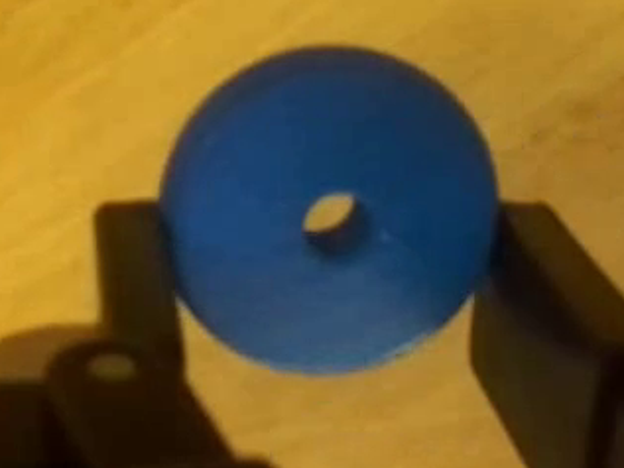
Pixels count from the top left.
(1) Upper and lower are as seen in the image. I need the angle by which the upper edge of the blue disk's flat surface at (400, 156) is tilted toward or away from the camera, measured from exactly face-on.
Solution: 7° toward
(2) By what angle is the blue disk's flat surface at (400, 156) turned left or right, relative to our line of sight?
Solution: 9° right
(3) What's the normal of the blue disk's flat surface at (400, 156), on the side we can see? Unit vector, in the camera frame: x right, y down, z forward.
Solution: [0.10, 0.17, -0.98]
